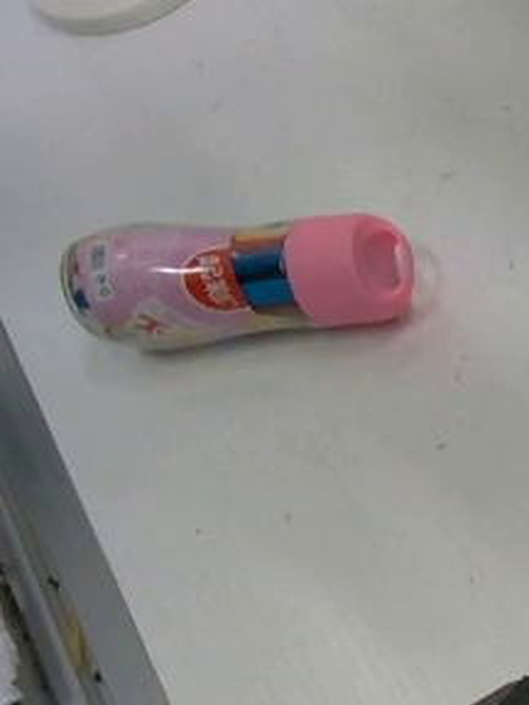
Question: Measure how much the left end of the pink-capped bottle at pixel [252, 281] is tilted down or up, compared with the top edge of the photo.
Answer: down by 3 degrees

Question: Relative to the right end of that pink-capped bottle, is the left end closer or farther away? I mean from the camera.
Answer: farther away

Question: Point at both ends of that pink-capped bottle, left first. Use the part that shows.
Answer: [64, 290] and [414, 272]

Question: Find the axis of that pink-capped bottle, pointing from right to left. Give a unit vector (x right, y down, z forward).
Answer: [-0.86, 0.09, 0.50]

